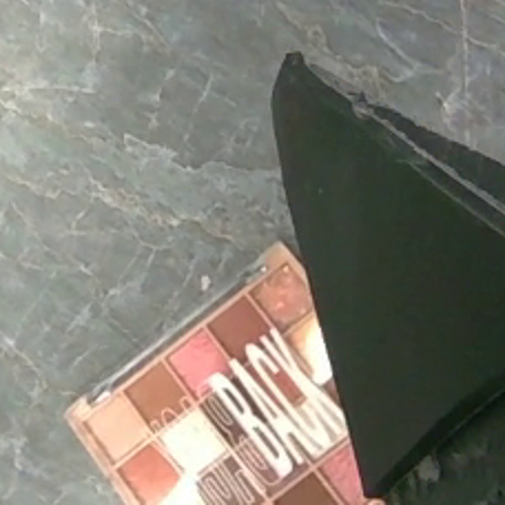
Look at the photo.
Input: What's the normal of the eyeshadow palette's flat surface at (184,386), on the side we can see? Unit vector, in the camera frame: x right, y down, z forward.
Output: (-0.06, 0.06, -1.00)
